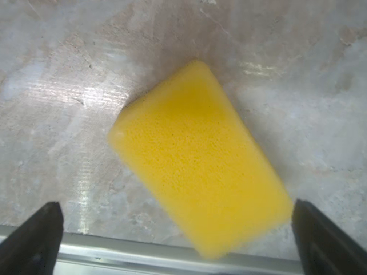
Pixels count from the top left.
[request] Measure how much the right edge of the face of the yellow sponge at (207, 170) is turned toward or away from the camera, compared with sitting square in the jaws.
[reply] Toward by 4°.
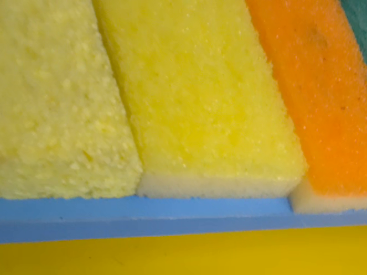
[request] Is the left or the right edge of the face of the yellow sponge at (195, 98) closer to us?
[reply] Left.
